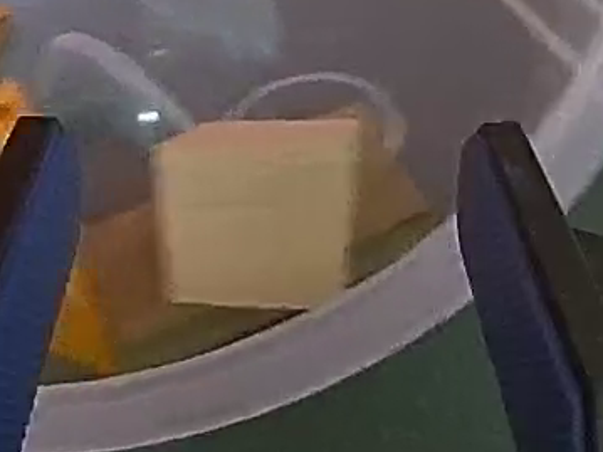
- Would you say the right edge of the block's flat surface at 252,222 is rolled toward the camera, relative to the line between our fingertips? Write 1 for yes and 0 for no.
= 1
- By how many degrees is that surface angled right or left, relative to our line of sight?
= Left by 21 degrees
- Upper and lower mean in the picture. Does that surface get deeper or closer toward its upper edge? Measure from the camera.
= Closer
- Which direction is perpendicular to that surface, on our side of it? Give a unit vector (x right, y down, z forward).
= x=-0.31, y=0.16, z=-0.94
